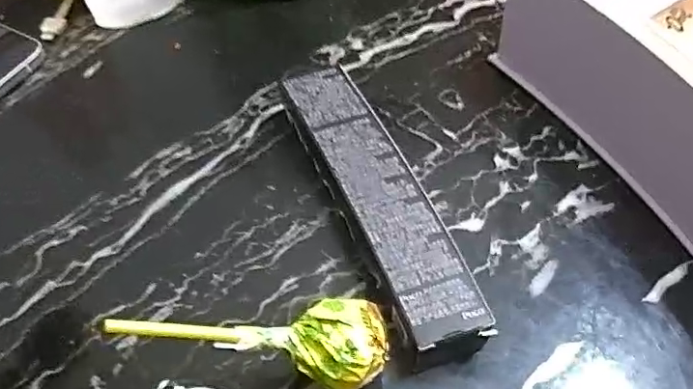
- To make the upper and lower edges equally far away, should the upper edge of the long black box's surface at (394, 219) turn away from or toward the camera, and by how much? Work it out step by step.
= Normal (right, down, forward): (-0.01, -0.61, -0.79)
Result: Turn it toward the camera by 35 degrees.
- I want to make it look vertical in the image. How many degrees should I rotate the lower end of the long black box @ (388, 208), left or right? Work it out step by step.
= Ends: lower (463, 355); upper (300, 68)
Result: Turn it left by 30 degrees.
